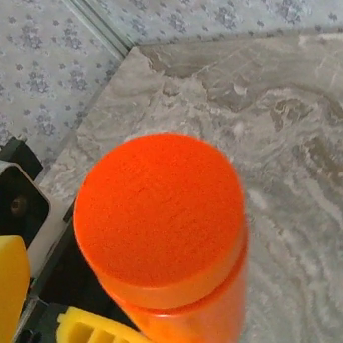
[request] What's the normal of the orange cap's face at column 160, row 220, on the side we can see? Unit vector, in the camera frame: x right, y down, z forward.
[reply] (-0.12, -0.54, -0.83)
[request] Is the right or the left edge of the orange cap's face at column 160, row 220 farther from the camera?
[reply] left
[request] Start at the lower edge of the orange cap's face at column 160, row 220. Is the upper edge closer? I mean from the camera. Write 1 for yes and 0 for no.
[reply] 0
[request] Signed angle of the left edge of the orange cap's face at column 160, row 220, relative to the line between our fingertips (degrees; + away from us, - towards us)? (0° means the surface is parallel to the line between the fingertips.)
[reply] 5
